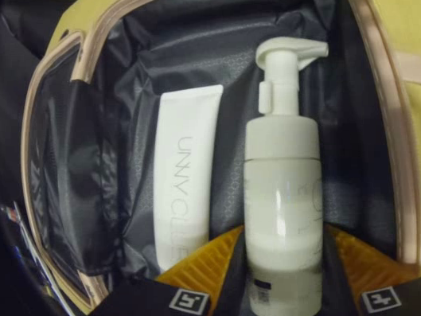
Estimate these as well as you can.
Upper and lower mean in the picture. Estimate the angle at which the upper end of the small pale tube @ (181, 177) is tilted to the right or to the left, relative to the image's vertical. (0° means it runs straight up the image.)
2° to the right.
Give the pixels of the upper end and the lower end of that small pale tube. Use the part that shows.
(192, 81) and (184, 273)
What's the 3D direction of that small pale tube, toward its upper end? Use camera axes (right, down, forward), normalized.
(0.07, -1.00, 0.05)
